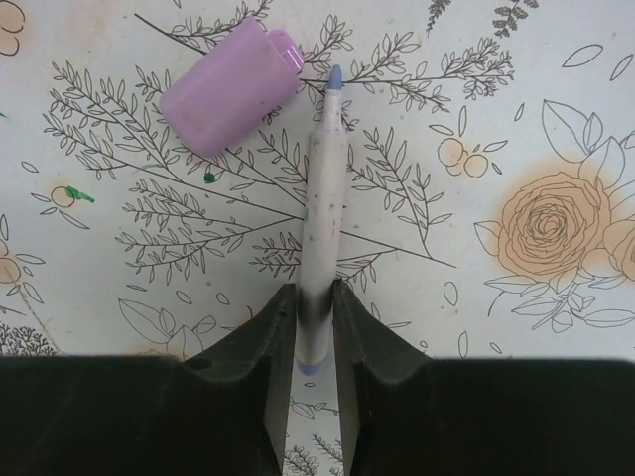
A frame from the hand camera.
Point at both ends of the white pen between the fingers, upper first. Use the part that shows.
x=334, y=65 and x=310, y=374

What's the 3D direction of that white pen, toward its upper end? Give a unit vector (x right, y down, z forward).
(0.07, -0.95, -0.30)

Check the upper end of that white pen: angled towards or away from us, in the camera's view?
Towards us.

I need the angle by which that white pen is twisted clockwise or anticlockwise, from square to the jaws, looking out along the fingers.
Clockwise by 5 degrees.

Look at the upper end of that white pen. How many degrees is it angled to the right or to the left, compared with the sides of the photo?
To the right by 4 degrees.

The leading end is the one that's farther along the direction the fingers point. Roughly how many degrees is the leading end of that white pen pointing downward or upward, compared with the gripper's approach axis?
Upward by 58 degrees.

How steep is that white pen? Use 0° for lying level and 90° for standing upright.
1 degree.

